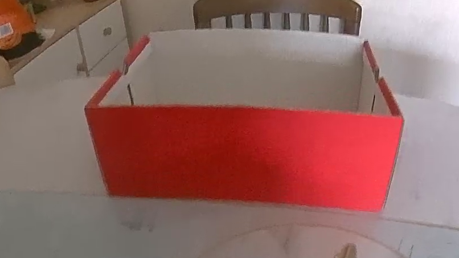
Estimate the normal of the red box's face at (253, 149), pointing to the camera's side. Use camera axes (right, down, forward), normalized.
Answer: [-0.12, 0.55, -0.83]
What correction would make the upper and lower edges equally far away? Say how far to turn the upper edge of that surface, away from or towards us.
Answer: turn it 36 degrees away from us
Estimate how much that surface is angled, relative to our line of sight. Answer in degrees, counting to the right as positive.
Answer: -6
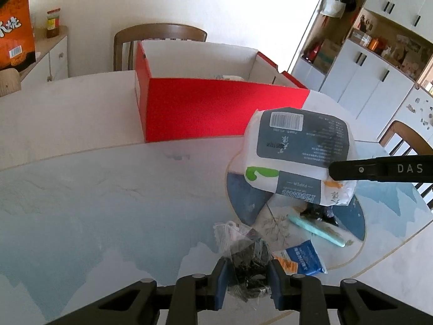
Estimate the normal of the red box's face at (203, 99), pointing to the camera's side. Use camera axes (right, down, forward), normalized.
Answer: [0.34, 0.71, -0.62]
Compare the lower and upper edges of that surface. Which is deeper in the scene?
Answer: lower
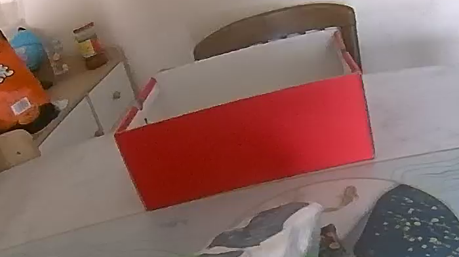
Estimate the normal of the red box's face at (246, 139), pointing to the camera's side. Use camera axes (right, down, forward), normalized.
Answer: [-0.06, 0.44, -0.89]
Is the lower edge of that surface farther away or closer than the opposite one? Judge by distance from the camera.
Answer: farther away
